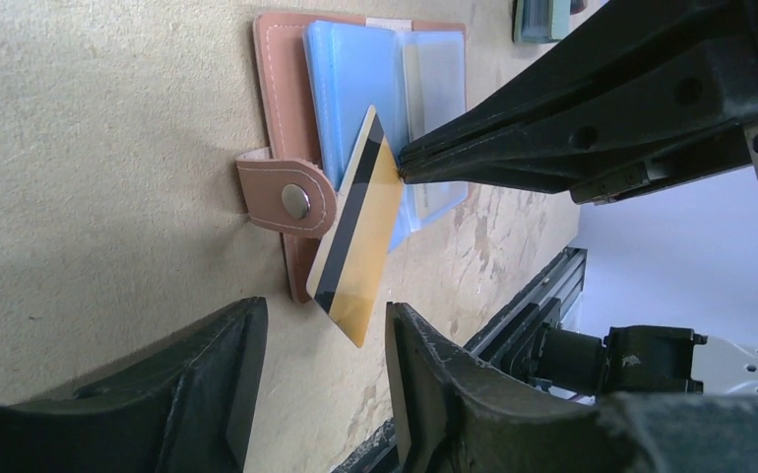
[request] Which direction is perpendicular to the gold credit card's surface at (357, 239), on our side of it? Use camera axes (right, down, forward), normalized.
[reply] [0.91, 0.03, -0.41]
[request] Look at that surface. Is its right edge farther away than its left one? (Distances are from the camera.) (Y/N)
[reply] Y
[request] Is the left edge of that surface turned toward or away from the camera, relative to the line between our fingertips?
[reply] Toward.
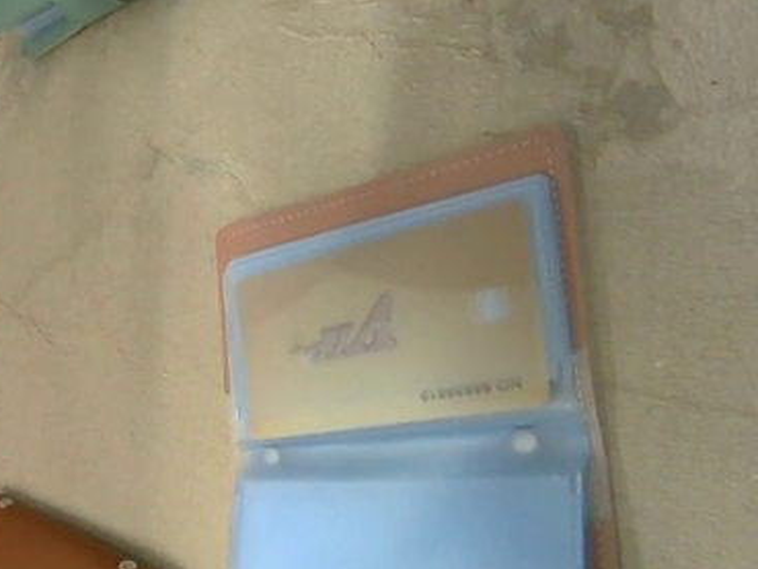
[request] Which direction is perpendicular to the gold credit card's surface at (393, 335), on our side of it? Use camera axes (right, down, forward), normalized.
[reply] [-0.47, -0.15, -0.87]
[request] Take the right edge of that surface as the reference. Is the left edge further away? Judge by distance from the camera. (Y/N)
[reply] Y
